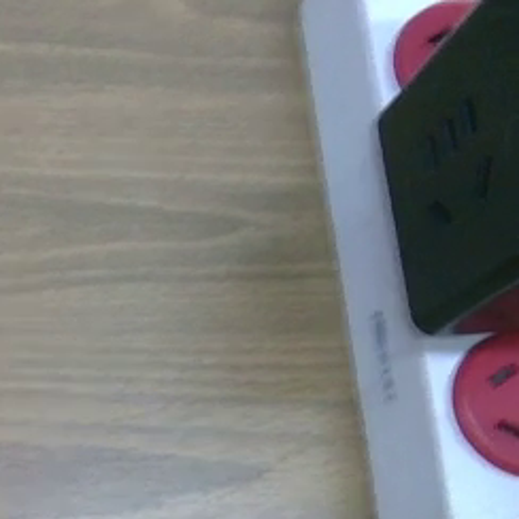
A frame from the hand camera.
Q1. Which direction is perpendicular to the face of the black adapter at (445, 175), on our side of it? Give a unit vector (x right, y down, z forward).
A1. [-0.92, 0.01, -0.40]

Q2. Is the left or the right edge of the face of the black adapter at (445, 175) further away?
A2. Left

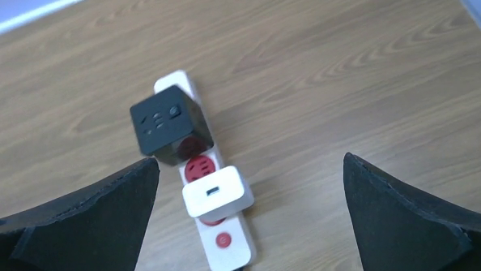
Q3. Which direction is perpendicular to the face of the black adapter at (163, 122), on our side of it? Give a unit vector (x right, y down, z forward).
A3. [-0.28, -0.28, -0.92]

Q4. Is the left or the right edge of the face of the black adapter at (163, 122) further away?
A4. Left

